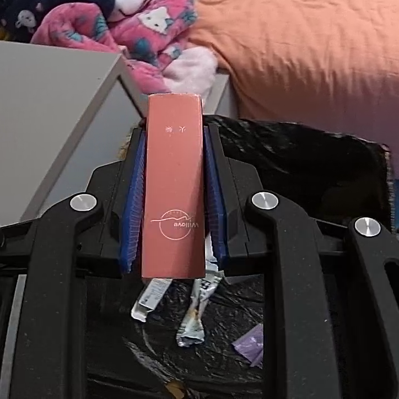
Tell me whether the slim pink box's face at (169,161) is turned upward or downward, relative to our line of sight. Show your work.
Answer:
Normal (right, down, forward): x=-0.03, y=-0.30, z=-0.95
Result: upward
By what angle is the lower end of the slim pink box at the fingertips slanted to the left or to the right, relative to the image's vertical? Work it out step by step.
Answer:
Ends: lower (170,279); upper (174,93)
Result: to the left by 1 degree
